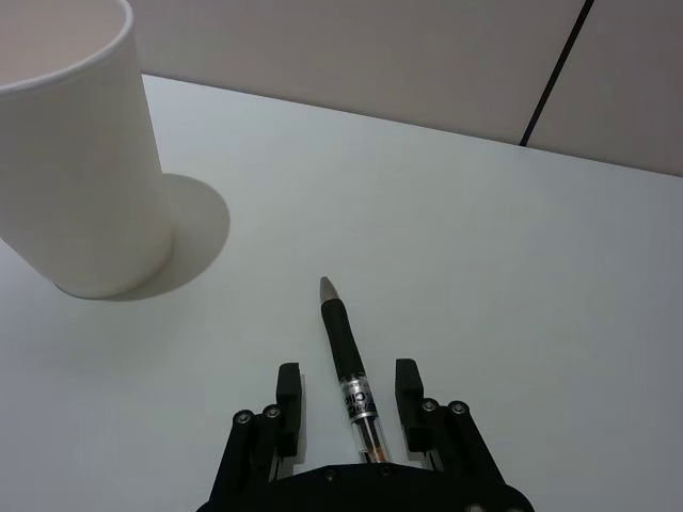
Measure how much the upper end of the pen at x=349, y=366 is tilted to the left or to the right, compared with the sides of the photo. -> left by 16 degrees
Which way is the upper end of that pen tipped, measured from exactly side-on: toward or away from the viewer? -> away
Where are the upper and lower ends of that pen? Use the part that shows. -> x=323, y=276 and x=377, y=464
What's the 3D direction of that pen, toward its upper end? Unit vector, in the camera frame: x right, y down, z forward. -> x=-0.24, y=-0.71, z=0.66
